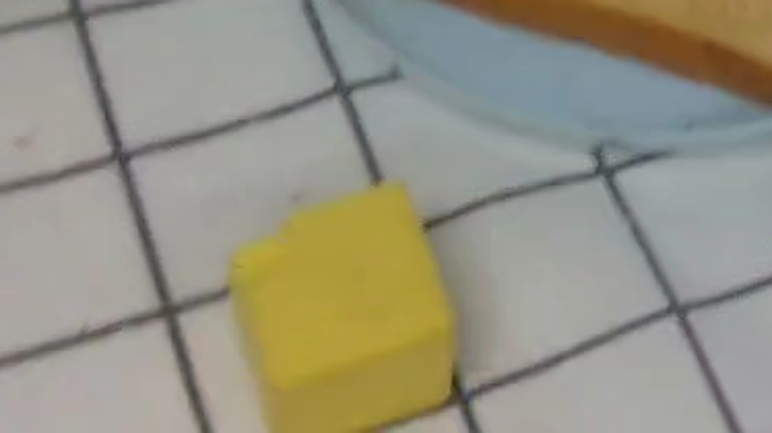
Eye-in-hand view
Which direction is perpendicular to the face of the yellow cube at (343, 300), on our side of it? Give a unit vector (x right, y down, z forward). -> (0.02, -0.51, -0.86)
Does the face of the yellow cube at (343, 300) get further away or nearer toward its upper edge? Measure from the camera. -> further away
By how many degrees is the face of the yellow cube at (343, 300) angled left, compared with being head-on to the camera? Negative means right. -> 0
